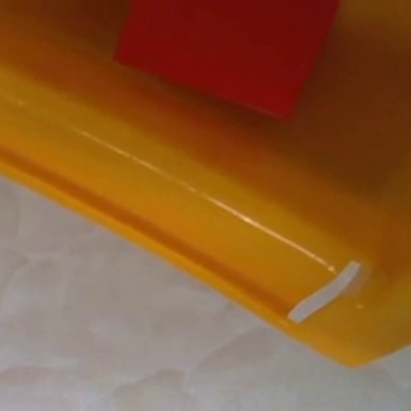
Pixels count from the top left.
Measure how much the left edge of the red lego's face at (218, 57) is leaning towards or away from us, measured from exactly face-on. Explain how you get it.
Normal (right, down, forward): (-0.12, 0.18, -0.98)
Result: 7° away from us
